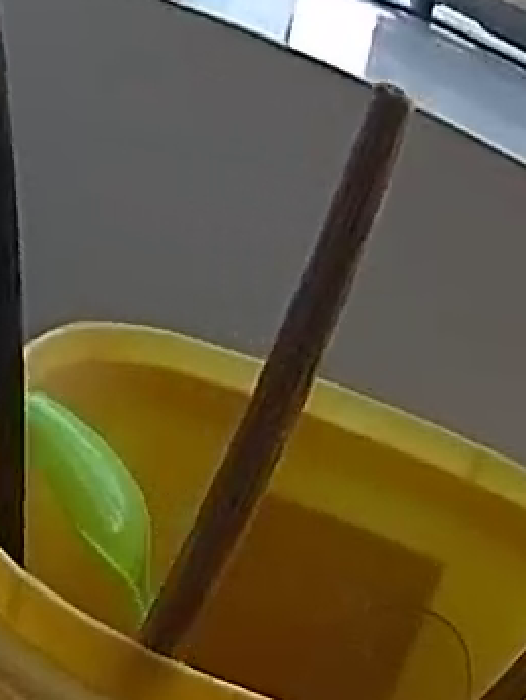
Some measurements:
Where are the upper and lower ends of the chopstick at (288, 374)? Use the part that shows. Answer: (398, 89) and (154, 652)
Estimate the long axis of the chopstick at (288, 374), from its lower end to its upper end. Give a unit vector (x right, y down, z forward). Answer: [0.36, -0.76, -0.54]
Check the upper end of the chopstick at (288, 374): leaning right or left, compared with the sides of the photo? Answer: Right
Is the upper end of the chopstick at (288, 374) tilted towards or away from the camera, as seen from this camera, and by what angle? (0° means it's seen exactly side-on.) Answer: Towards by 35 degrees
